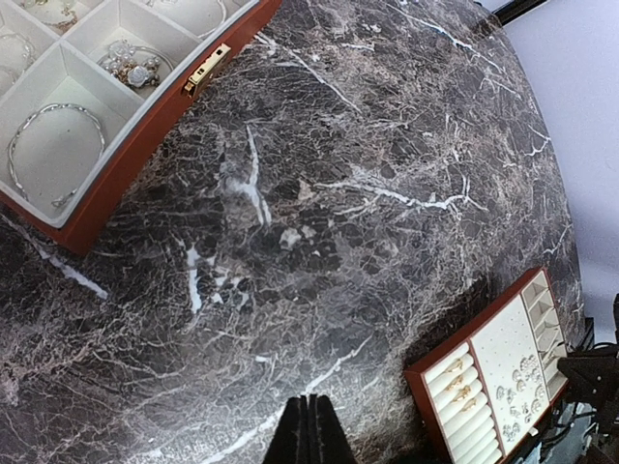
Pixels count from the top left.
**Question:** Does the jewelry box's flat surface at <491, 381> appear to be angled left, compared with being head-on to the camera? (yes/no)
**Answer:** No.

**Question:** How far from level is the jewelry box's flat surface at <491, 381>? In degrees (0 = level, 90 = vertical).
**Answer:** 11 degrees.

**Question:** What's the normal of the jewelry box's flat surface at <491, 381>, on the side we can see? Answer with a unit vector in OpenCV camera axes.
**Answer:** x=0.30, y=-0.24, z=-0.92

